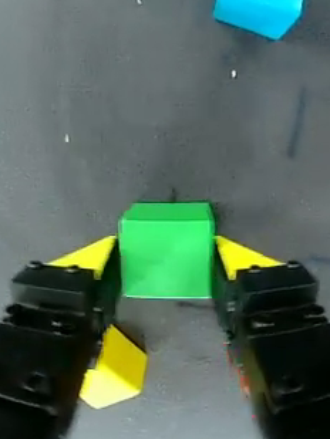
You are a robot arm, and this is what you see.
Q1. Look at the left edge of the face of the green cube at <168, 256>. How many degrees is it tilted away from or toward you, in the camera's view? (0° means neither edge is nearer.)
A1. 3° away from me.

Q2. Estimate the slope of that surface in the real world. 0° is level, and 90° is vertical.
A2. 2°.

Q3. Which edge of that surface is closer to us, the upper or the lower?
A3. The upper edge.

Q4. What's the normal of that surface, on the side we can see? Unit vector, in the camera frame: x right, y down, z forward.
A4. (-0.05, 0.26, -0.96)

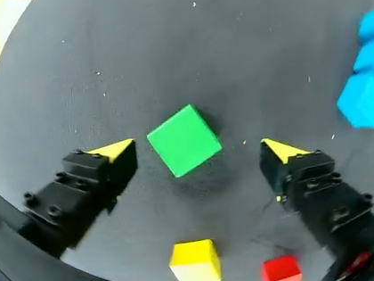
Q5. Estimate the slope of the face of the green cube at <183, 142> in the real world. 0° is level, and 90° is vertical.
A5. 1°.

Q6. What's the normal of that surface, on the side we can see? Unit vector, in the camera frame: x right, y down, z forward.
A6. (-0.11, 0.17, -0.98)

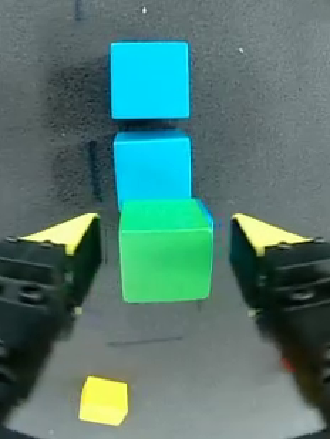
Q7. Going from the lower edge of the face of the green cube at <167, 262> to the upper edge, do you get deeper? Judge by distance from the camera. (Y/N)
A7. N

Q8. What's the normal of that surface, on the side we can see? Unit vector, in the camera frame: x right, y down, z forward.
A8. (0.10, 0.39, -0.92)

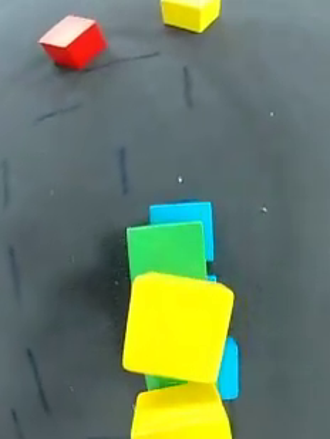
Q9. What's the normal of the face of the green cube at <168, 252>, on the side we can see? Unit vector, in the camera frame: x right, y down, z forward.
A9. (-0.10, -0.17, -0.98)

